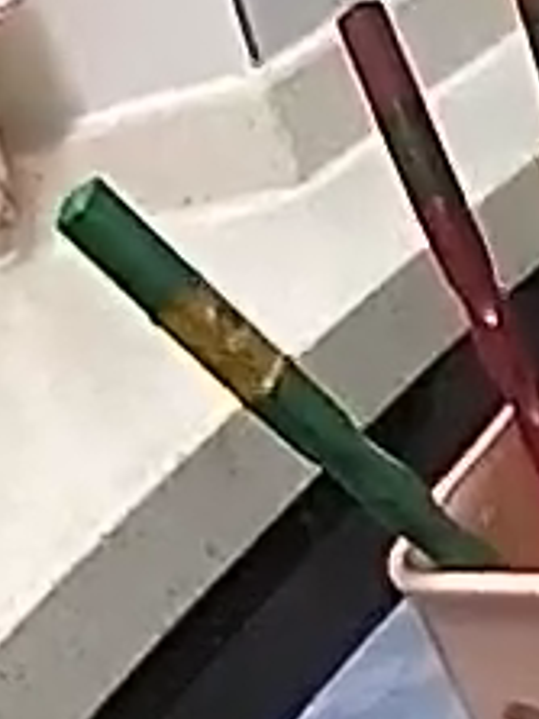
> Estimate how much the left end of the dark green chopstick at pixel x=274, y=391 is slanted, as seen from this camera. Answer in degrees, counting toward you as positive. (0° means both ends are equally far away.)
22
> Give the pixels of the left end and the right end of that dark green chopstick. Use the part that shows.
x=66, y=195 and x=490, y=582
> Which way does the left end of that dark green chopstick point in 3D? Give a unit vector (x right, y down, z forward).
[-0.70, -0.61, -0.36]
